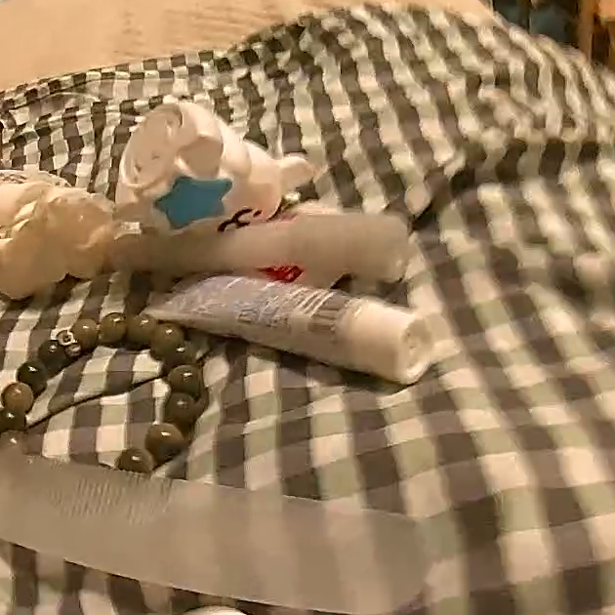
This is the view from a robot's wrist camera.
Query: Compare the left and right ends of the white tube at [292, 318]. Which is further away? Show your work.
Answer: Ends: left [149, 290]; right [432, 354]
Axis, right to left (right, down, forward): [-0.74, -0.15, 0.66]
Result: left
